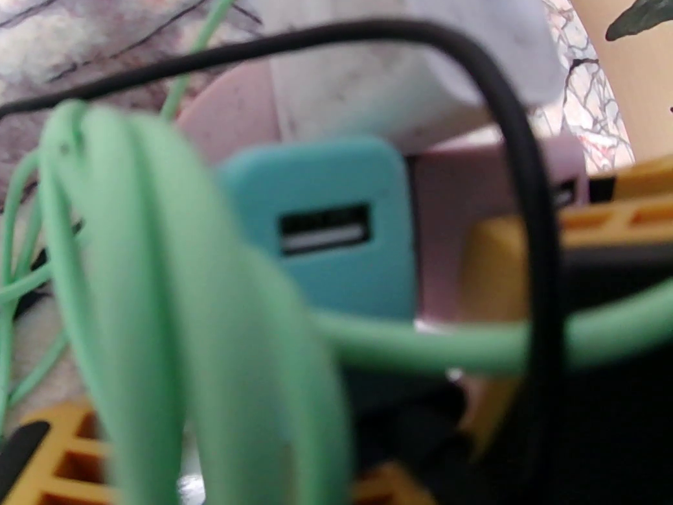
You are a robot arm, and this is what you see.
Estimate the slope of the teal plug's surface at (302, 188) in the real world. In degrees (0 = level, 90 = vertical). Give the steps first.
Normal (right, down, forward): [0.34, 0.22, -0.92]
Up: [0.52, -0.07, -0.85]
Result: 20 deg

